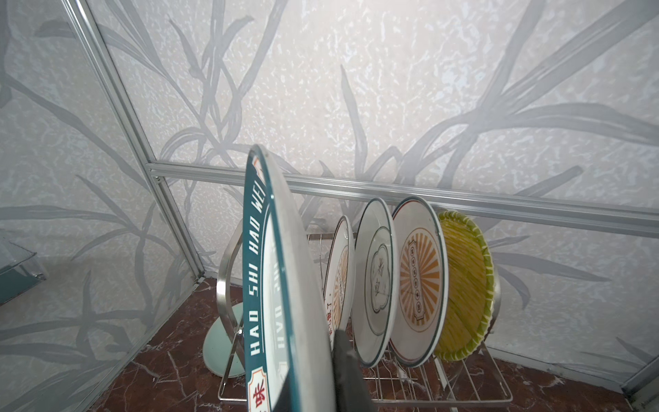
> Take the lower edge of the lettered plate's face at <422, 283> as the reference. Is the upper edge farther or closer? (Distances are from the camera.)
farther
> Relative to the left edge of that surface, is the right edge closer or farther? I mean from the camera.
closer
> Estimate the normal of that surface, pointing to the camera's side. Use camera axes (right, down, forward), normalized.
[-0.98, -0.17, -0.09]
